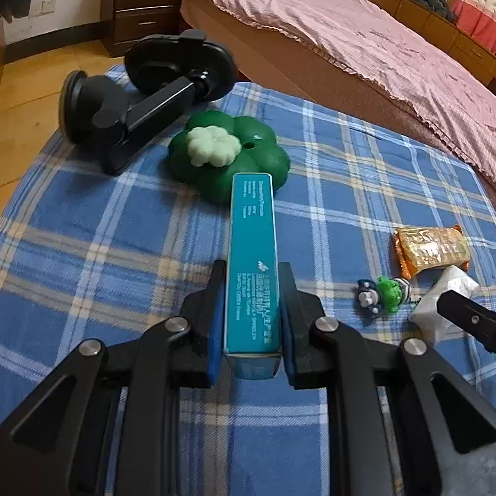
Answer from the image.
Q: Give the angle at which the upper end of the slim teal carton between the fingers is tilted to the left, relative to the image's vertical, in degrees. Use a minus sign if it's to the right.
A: 0
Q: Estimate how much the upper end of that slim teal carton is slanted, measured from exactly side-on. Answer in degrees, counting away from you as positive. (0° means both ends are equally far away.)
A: 34
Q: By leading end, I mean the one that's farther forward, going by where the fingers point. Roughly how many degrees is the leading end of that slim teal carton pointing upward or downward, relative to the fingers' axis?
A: 29 deg up
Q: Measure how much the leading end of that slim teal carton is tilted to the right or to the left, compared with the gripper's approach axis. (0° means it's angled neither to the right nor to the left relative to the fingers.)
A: 0 deg
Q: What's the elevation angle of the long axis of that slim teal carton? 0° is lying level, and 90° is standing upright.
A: 5 deg
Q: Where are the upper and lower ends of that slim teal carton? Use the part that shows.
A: (252, 172) and (253, 380)
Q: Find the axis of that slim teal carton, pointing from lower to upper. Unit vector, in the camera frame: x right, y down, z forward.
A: x=0.01, y=-0.82, z=0.57
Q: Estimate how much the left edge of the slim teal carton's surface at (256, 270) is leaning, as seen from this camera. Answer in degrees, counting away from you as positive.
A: -1
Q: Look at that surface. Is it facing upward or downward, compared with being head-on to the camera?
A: up
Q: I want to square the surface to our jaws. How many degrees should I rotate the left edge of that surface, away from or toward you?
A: 0 deg
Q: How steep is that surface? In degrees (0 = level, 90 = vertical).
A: 15 deg
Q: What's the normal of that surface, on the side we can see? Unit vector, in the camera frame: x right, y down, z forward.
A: x=-0.01, y=-0.58, z=-0.82
